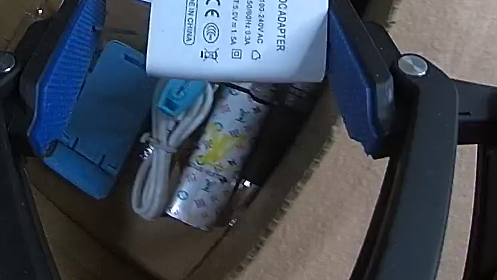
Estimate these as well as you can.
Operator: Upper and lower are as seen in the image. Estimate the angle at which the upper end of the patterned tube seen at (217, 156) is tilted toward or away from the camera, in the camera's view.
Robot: Toward the camera by 4°
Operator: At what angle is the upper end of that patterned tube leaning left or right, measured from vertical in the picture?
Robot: Right by 23°
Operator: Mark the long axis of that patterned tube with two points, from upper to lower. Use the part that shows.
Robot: (245, 86) and (187, 225)
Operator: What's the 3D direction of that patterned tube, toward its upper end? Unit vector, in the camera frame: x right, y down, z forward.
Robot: (0.33, -0.94, 0.00)
